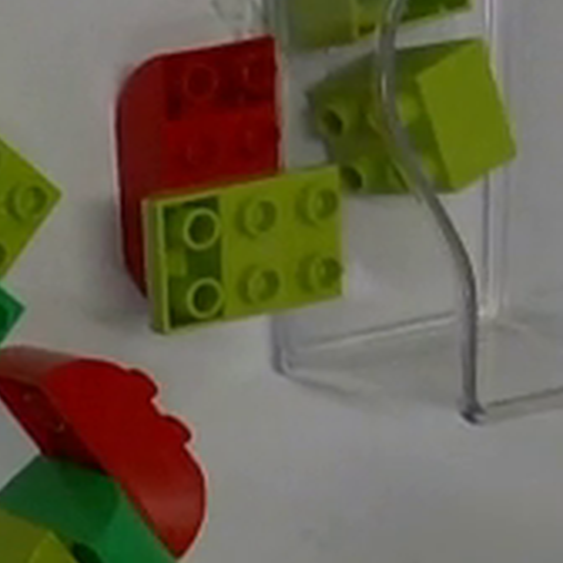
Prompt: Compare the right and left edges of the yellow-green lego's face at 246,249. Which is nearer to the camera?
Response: Left

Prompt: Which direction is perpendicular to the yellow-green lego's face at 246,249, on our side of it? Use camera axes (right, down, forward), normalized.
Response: (0.60, 0.08, -0.79)

